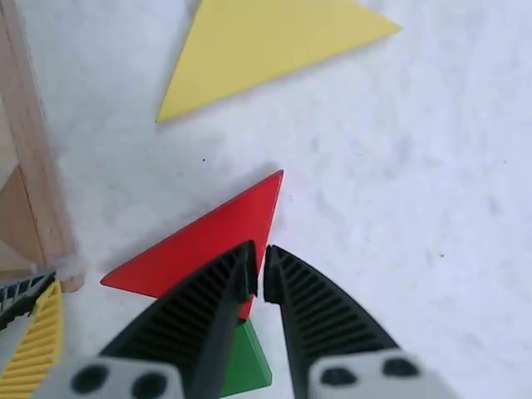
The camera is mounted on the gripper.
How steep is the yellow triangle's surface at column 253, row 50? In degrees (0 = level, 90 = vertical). 1°
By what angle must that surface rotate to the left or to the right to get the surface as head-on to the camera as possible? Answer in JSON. {"turn": "right", "degrees": 5}
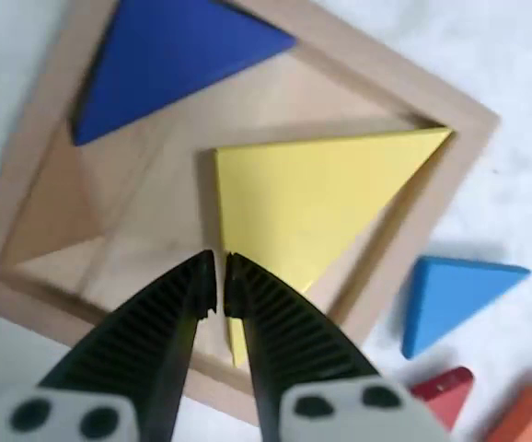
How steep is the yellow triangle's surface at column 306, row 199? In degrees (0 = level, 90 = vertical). 2°
